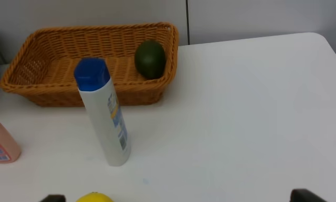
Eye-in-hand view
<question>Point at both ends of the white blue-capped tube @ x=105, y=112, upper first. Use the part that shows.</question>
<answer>x=86, y=57 and x=122, y=165</answer>
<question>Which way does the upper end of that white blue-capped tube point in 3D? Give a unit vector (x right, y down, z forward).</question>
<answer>[-0.10, -0.75, -0.66]</answer>
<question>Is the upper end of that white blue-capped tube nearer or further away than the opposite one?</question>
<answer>nearer</answer>
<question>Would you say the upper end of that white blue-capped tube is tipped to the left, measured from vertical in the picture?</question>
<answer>yes</answer>
